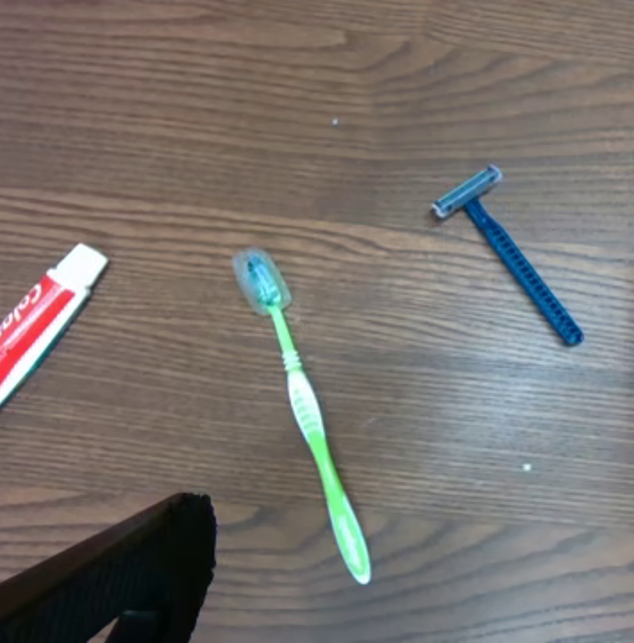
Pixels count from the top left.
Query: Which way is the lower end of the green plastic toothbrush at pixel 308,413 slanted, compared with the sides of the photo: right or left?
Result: right
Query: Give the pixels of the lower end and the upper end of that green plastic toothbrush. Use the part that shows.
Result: 364,584 and 253,247
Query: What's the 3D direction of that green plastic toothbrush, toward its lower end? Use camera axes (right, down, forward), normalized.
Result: x=0.30, y=0.93, z=-0.19
